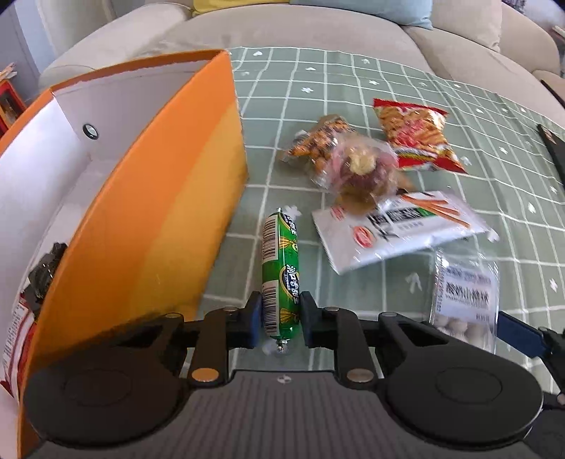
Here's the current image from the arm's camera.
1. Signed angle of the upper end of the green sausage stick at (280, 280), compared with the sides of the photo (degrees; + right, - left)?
-1
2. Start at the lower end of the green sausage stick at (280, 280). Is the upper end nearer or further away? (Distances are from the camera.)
Further away
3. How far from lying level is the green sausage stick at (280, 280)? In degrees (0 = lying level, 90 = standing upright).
0°
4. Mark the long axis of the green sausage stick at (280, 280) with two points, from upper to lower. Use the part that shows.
(278, 206) and (281, 354)
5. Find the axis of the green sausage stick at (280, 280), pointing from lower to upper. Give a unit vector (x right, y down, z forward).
(-0.02, -0.85, 0.53)
